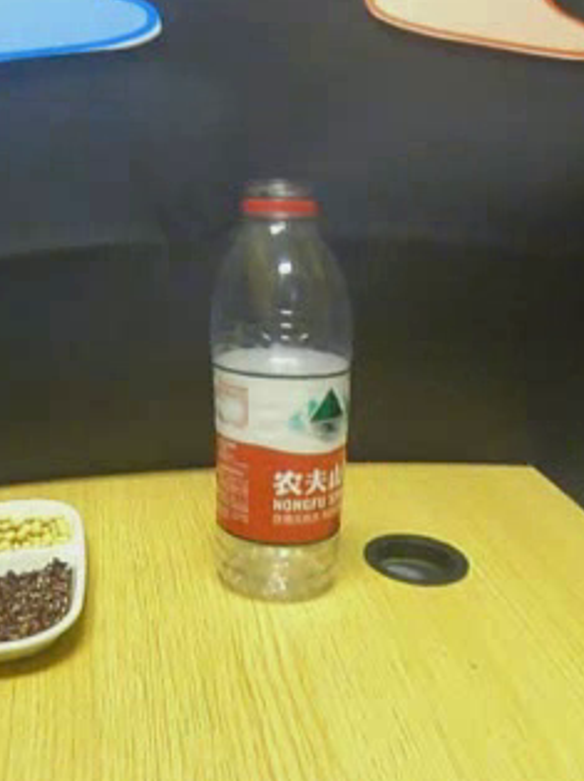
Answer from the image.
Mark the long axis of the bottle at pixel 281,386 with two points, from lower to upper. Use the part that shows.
277,598 and 273,179
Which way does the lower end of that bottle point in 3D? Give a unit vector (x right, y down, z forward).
(-0.02, 0.99, 0.11)
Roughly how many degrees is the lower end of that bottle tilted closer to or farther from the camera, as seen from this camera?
7 deg farther
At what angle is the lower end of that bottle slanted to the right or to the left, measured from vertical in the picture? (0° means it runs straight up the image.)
1 deg right
